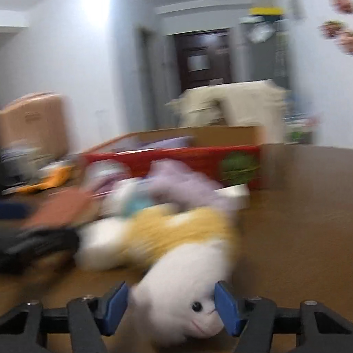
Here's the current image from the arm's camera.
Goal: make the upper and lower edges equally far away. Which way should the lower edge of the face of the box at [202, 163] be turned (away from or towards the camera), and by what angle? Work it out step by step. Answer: Normal (right, down, forward): (-0.30, 0.35, -0.89)
Result: turn it towards the camera by 18°
